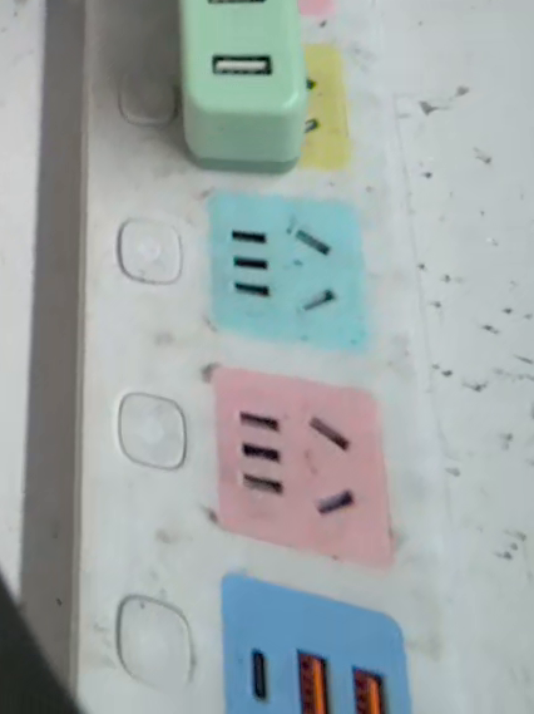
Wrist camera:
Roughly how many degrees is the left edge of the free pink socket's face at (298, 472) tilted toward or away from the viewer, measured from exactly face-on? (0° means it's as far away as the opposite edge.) Toward the viewer by 4 degrees
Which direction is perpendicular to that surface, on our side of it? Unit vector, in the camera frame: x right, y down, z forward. [0.05, -0.13, -0.99]
